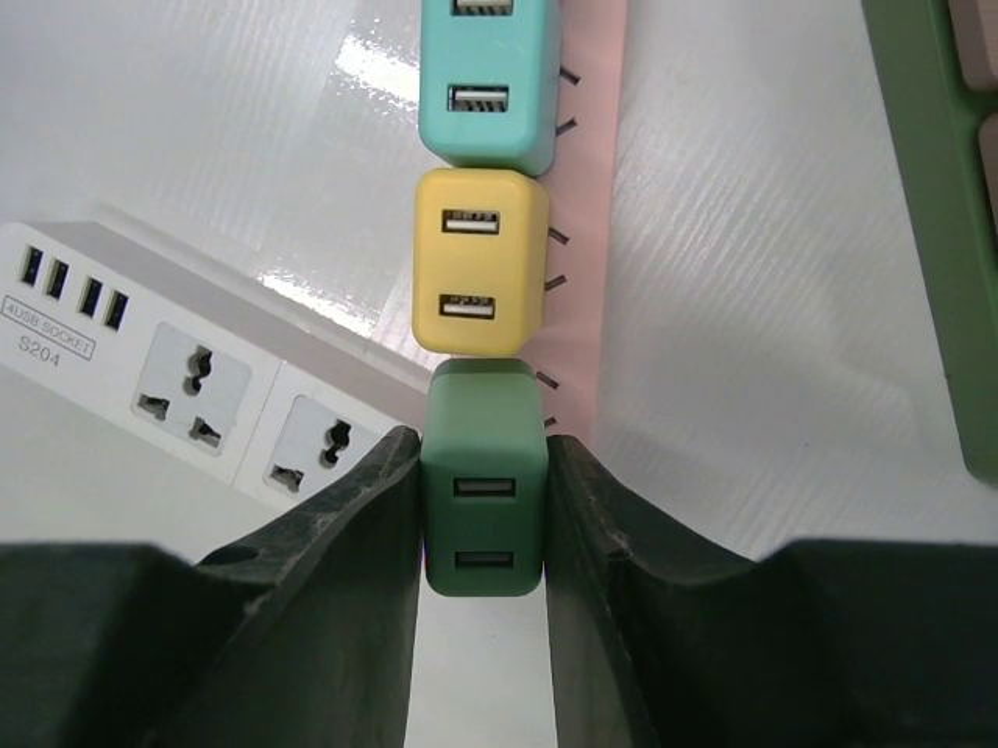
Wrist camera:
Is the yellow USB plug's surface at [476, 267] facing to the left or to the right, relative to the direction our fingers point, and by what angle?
To the left by 12 deg.
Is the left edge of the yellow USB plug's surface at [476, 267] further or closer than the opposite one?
Further.
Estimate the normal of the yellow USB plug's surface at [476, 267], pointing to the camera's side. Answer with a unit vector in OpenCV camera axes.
x=-0.16, y=0.21, z=-0.97
